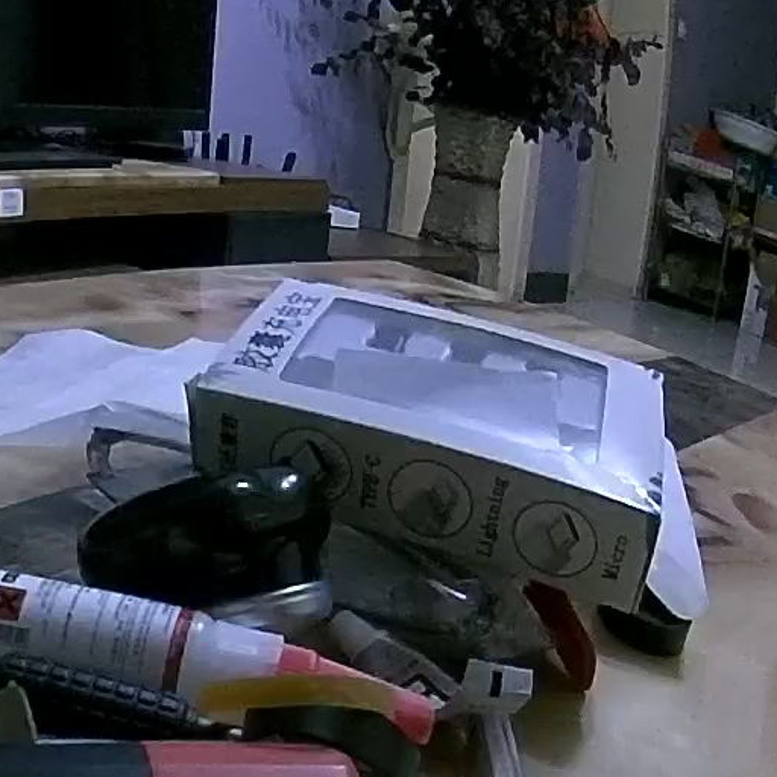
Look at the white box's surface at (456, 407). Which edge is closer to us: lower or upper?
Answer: The lower edge
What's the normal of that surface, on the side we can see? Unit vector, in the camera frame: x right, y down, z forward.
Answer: [0.09, -0.89, -0.44]
